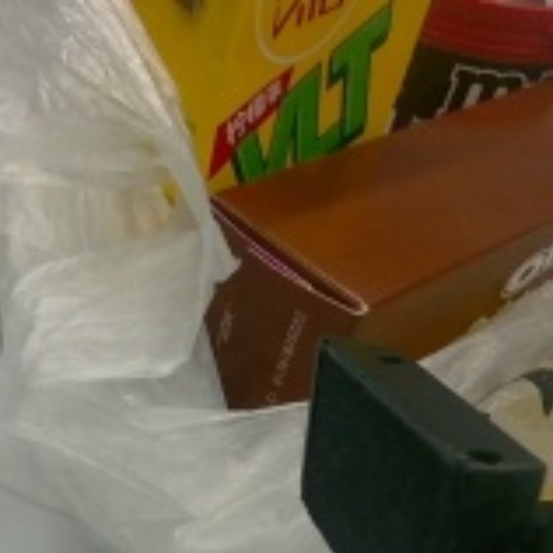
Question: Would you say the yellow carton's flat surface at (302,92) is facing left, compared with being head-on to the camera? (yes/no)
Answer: No

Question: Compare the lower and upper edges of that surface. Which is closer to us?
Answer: The upper edge

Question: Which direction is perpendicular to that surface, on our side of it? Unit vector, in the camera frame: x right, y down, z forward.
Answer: (0.67, 0.51, -0.54)

